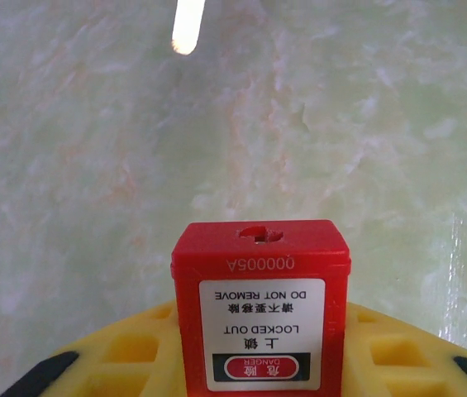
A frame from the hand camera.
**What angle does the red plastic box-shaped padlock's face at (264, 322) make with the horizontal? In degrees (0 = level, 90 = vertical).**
38°

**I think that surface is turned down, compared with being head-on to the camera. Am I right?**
yep

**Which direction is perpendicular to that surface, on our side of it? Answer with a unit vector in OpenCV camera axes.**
x=-0.06, y=0.25, z=-0.97

